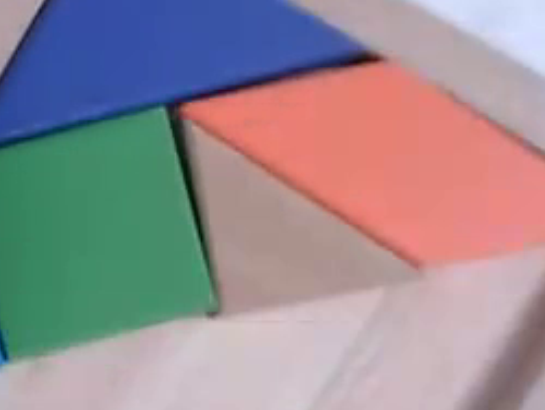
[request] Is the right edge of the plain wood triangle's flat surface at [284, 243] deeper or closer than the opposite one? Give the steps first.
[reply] Normal (right, down, forward): (0.28, 0.06, -0.96)
Result: Deeper
